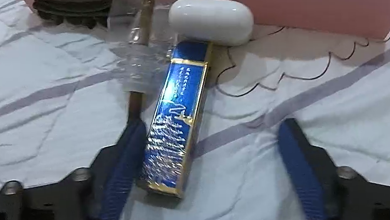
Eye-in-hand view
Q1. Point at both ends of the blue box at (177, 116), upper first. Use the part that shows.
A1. (195, 39) and (160, 193)

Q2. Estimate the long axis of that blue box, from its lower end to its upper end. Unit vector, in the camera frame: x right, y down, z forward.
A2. [0.19, -0.93, 0.33]

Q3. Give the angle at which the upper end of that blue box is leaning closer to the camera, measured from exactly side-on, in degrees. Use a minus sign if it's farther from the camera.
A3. -18

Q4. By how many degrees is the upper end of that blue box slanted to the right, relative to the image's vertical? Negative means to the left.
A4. 13

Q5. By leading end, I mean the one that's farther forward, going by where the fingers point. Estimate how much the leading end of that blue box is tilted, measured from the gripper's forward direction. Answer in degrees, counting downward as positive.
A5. -44

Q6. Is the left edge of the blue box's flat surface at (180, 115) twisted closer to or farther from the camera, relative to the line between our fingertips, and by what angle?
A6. 0 degrees

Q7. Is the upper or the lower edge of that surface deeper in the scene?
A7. Upper

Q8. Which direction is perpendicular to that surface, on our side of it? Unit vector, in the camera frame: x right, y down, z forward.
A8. [-0.06, -0.34, -0.94]

